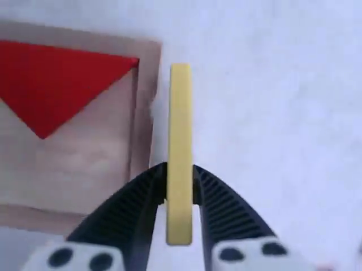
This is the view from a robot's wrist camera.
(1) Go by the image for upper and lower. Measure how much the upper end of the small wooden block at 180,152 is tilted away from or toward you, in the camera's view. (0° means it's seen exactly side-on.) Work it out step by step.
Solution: Ends: upper 180,64; lower 180,244
Axis, lower to upper (right, down, forward): x=0.00, y=-0.99, z=0.16
Result: Away by 6 deg.
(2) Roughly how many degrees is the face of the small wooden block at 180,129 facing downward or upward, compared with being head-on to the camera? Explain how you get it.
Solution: Normal (right, down, forward): x=0.03, y=-0.14, z=-0.99
Result: Up by 9 deg.
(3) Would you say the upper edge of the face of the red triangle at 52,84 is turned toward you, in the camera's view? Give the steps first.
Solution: Normal (right, down, forward): x=-0.03, y=0.35, z=-0.94
Result: Yep.
